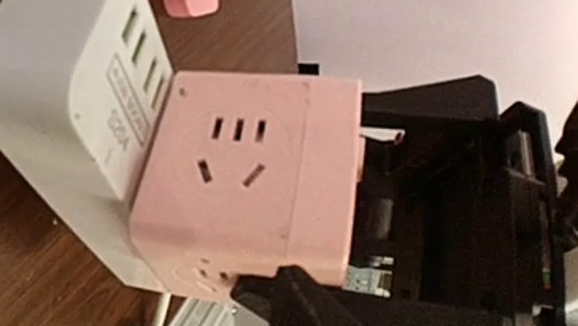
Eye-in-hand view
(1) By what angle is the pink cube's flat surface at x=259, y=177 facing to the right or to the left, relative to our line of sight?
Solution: 5 deg to the left
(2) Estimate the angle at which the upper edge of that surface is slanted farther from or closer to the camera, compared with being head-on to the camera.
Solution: 28 deg farther from the camera
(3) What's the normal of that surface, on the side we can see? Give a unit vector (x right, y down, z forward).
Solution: [-0.04, -0.49, -0.87]
